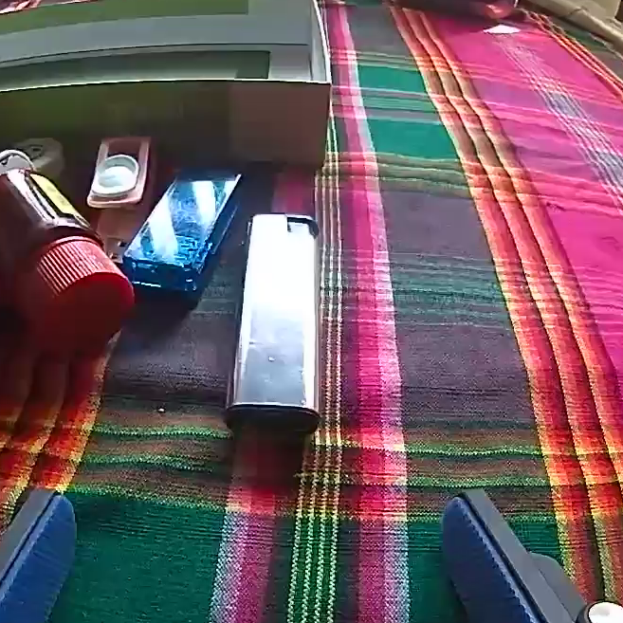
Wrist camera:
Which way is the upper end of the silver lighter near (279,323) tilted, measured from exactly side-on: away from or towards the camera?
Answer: away from the camera
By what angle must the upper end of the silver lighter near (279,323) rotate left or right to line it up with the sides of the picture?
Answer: turn it 3 deg left
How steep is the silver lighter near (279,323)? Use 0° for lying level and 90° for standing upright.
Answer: 0 deg
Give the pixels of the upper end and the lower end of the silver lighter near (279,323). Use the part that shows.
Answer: (284,214) and (273,433)
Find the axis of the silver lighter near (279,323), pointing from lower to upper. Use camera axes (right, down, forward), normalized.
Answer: x=0.00, y=-0.70, z=0.72
